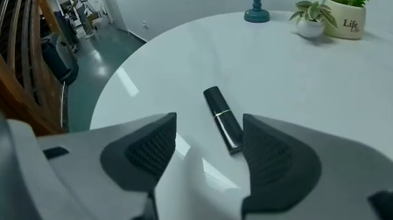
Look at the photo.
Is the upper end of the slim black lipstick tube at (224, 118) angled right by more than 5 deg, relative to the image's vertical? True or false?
false
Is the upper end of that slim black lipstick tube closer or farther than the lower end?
farther
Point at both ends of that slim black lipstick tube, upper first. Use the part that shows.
(210, 88) and (240, 151)
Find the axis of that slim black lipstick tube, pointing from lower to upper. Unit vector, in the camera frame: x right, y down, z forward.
x=-0.26, y=-0.82, z=0.51
